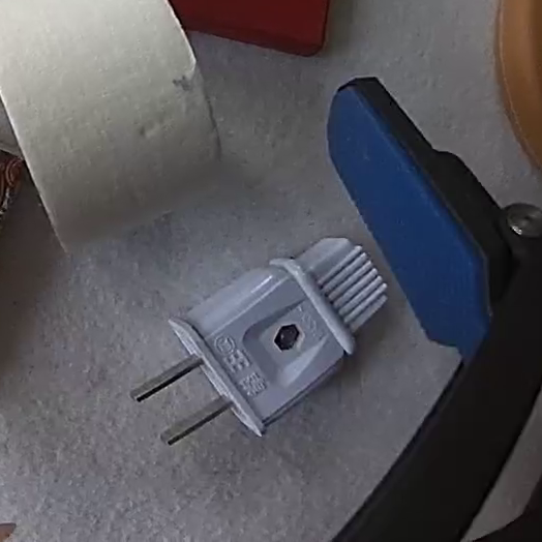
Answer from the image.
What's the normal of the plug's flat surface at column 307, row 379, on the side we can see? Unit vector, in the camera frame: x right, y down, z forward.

[0.41, 0.00, -0.91]

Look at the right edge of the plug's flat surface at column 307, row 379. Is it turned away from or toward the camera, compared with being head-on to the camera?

Away

